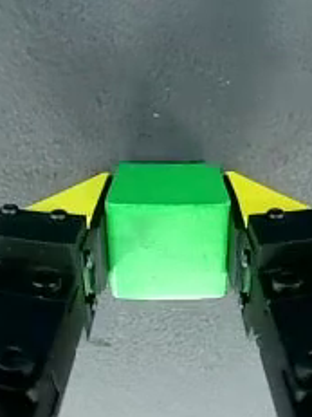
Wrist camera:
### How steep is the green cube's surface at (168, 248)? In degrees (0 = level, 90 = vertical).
4 degrees

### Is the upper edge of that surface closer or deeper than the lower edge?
Closer

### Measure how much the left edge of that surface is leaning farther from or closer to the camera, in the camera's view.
0 degrees

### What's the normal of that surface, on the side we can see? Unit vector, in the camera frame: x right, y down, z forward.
(-0.03, 0.52, -0.85)

